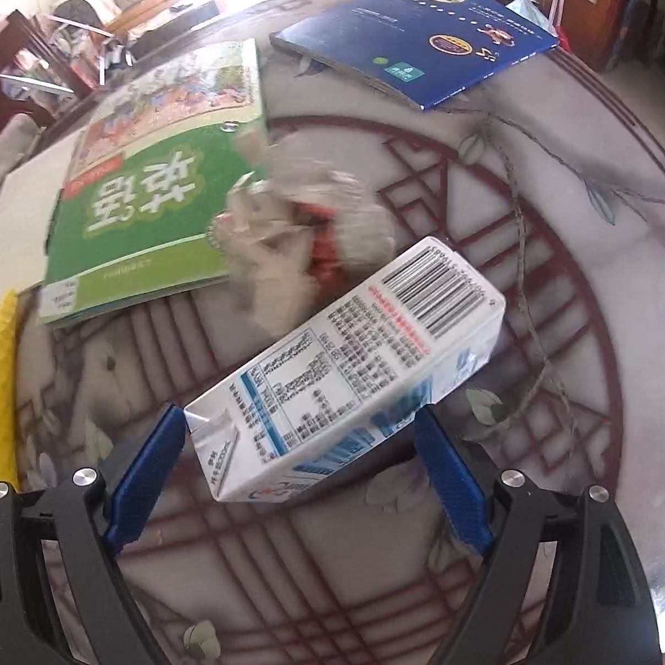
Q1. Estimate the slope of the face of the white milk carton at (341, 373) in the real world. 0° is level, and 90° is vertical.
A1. 14°

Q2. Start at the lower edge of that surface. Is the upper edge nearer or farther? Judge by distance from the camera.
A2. farther

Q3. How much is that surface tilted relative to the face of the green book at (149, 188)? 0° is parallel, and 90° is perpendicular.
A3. 15°

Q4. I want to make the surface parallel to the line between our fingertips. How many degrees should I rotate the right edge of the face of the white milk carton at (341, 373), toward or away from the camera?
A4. turn it 21° away from the camera

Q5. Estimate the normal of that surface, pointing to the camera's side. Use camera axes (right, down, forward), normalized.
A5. [-0.26, -0.39, -0.89]

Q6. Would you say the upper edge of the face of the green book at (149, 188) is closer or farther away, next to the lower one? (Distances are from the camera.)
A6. farther away

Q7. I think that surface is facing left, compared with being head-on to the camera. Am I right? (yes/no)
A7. yes

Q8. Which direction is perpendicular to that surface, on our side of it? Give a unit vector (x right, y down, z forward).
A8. [-0.08, -0.22, -0.97]

